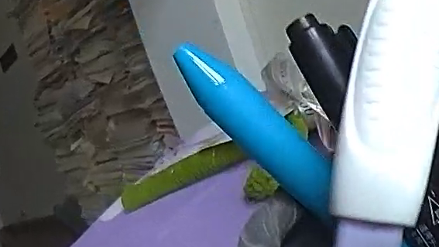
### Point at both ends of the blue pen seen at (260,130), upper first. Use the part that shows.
(180,45) and (343,214)

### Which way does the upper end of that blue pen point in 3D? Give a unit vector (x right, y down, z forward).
(-0.71, -0.70, 0.08)

